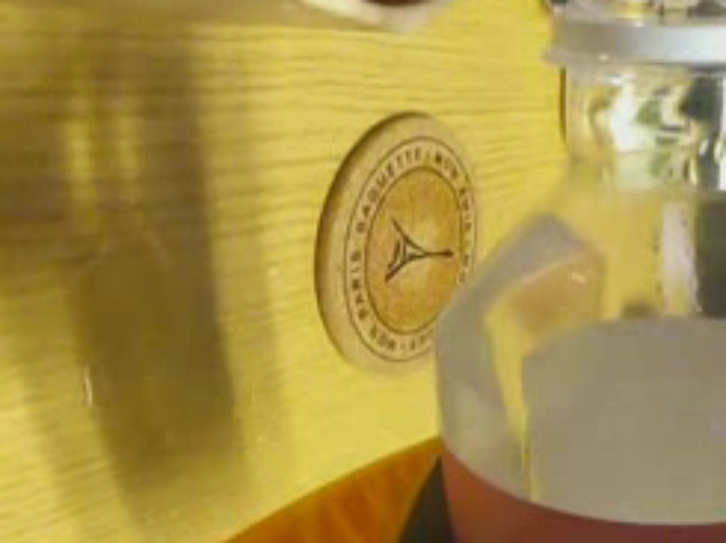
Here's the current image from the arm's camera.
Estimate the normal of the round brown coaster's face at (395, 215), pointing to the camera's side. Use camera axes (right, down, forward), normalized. x=0.77, y=0.09, z=-0.63
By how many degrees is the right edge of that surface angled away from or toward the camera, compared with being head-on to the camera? 52 degrees away
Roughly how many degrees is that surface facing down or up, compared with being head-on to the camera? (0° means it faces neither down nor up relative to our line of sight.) 5 degrees down
